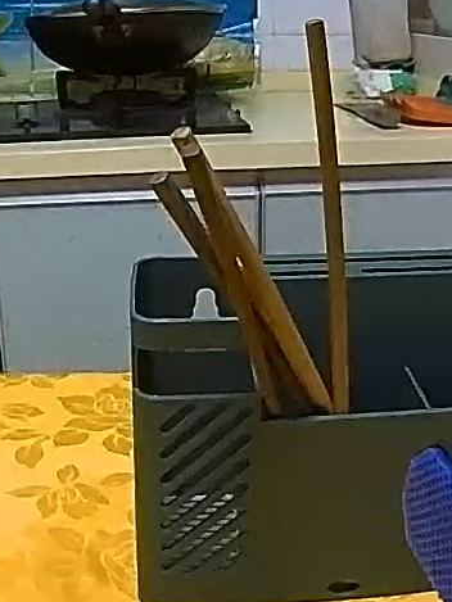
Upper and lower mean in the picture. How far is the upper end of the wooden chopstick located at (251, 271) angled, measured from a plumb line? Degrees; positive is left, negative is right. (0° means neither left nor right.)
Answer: 23
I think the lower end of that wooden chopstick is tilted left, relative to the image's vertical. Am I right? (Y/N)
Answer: N
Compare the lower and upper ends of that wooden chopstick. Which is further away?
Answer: lower
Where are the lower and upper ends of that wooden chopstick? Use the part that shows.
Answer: (325, 413) and (174, 131)
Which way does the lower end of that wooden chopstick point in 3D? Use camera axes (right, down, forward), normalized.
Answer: (0.37, 0.62, 0.69)
